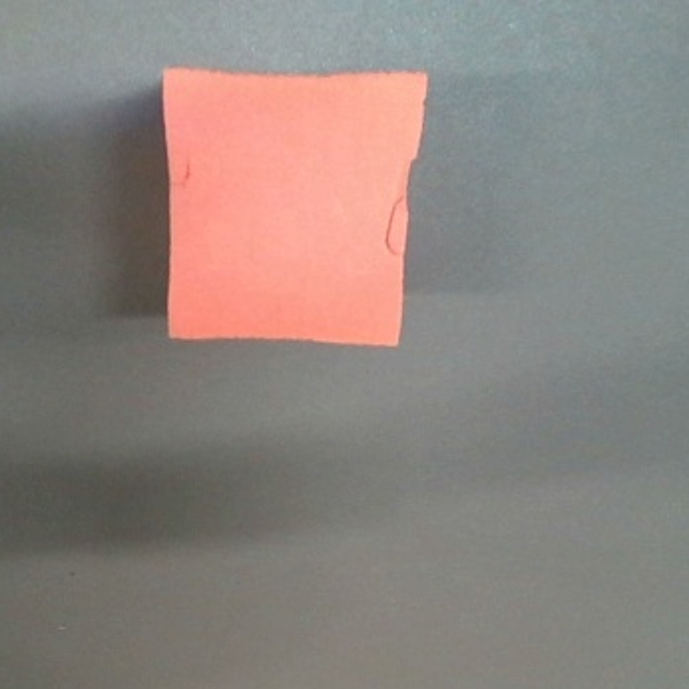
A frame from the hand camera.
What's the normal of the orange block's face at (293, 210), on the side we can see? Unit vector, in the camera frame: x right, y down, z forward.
x=0.10, y=0.25, z=-0.96
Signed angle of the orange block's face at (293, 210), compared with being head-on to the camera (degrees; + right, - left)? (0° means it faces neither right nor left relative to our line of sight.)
2
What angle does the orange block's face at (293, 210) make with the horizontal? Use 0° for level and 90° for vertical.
3°
